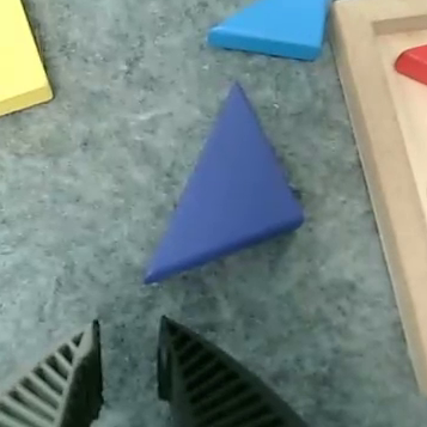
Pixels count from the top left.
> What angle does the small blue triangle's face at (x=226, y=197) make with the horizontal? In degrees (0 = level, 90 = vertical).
2°.
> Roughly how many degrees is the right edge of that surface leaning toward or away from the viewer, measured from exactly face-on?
Away from the viewer by 4°.
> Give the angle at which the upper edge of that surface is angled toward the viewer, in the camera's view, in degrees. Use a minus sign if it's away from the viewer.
-23
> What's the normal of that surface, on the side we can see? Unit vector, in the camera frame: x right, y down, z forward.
[0.05, -0.36, -0.93]
